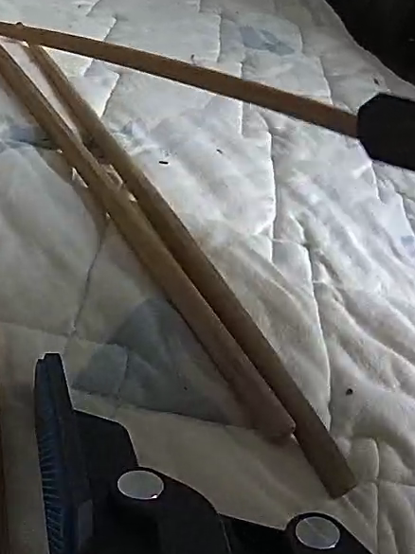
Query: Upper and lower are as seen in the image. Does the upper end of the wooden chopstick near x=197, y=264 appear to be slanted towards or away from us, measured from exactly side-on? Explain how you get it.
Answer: Ends: upper x=27, y=47; lower x=348, y=491
Axis, lower to upper (right, down, forward): (-0.53, -0.71, 0.46)
Result: away from us
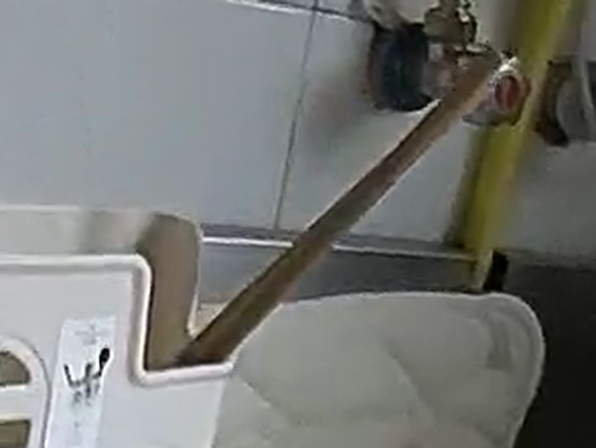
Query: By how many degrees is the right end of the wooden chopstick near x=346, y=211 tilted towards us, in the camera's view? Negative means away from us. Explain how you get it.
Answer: Ends: right x=504, y=56; left x=188, y=368
Axis, left to right (right, down, forward): (0.70, -0.70, -0.14)
Result: 7
